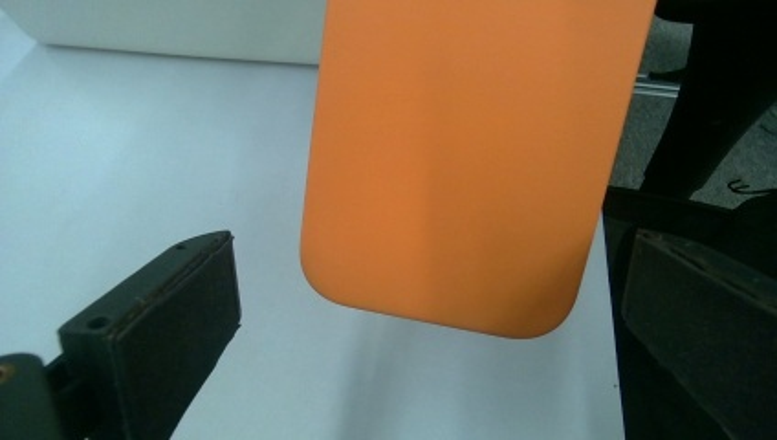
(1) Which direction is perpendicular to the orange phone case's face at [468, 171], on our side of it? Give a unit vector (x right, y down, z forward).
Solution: x=-0.12, y=0.18, z=-0.98
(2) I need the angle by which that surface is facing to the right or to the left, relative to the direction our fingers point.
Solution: 7° left
